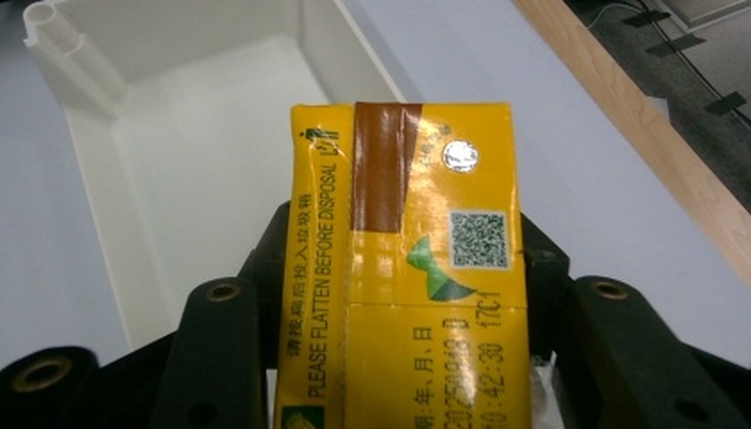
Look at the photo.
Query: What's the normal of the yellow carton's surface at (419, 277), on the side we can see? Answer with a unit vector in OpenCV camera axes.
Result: [0.00, -0.24, -0.97]
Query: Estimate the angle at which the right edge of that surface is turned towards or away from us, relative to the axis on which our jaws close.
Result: towards by 1°
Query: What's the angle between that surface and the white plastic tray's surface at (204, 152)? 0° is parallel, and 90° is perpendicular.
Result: 9°
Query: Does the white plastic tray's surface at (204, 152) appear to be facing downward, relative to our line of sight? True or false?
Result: false
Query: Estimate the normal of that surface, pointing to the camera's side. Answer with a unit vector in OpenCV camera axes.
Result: [0.07, -0.37, -0.93]
